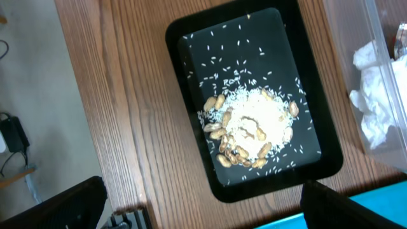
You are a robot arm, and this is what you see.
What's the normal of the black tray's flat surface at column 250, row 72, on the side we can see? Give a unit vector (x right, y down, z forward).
(-0.07, 0.03, -1.00)

